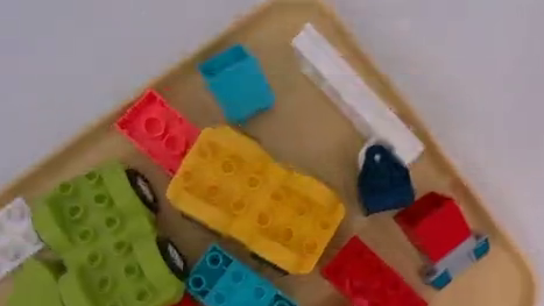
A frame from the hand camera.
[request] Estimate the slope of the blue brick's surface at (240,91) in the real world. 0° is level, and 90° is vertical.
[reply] 34 degrees
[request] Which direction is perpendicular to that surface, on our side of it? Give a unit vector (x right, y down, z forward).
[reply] [0.14, 0.23, -0.96]
